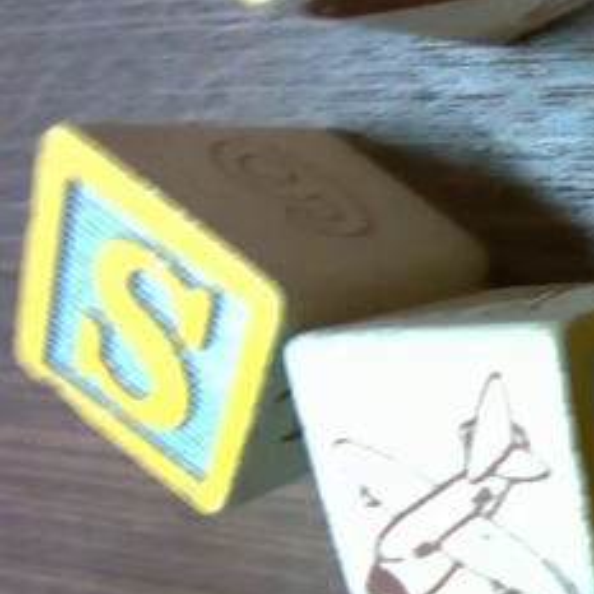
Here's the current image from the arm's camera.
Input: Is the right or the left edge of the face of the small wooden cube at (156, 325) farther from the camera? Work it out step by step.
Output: Normal (right, down, forward): [-0.73, 0.20, -0.65]
Result: left
